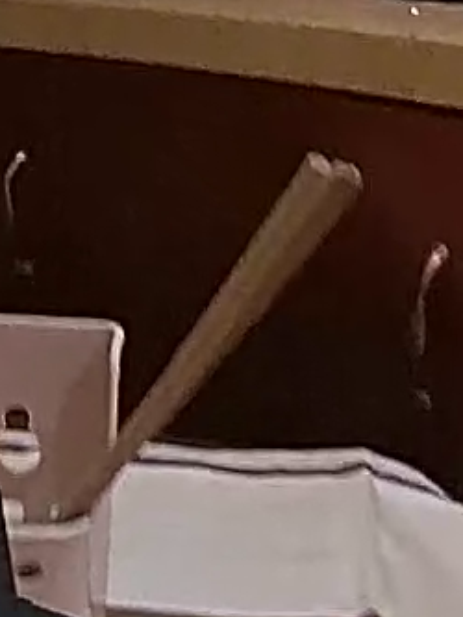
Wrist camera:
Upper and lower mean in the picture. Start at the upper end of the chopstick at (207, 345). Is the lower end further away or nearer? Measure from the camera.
Further away

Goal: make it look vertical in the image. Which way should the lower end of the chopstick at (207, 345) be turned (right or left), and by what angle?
Turn it 38° right

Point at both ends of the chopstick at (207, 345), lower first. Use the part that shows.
(60, 526) and (346, 160)

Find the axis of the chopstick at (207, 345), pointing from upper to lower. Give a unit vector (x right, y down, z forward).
x=-0.51, y=0.66, z=0.55

